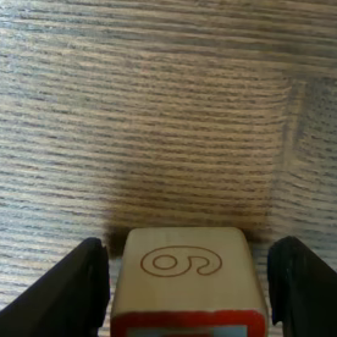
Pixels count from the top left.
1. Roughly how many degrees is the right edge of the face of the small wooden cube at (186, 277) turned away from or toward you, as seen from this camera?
1 deg away from me.
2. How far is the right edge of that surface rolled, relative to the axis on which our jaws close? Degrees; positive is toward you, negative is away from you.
0
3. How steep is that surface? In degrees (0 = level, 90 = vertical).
87 deg.
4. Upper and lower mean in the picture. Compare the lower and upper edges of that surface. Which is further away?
The upper edge.
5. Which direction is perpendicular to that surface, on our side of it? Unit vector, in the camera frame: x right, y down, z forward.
x=-0.01, y=-0.91, z=-0.41
